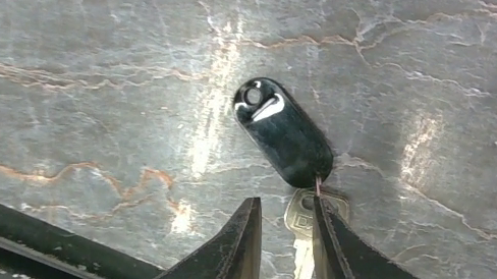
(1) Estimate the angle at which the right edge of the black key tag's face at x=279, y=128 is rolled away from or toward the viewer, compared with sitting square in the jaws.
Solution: 11° toward
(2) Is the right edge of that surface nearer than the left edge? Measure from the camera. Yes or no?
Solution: yes
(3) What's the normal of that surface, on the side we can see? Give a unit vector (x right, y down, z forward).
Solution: (-0.28, 0.03, -0.96)
